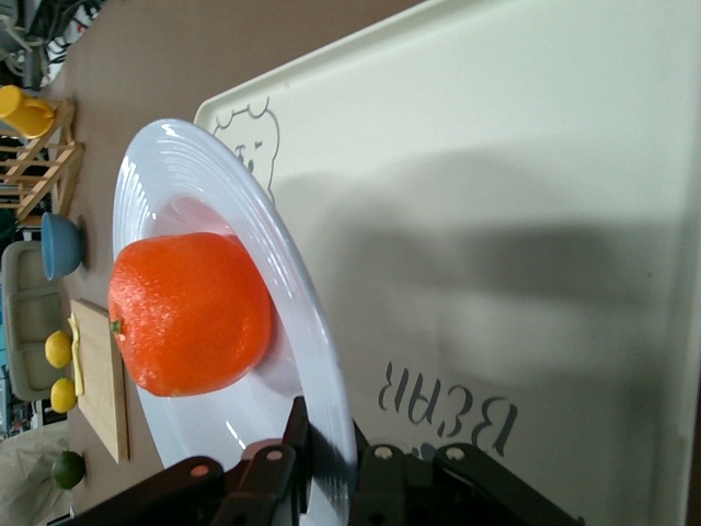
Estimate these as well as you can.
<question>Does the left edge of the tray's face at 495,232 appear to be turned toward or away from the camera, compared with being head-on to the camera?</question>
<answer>Away</answer>
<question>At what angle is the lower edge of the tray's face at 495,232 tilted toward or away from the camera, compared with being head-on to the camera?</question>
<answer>0°</answer>
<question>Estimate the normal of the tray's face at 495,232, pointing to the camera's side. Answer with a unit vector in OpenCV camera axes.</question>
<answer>[-0.74, 0.05, -0.67]</answer>
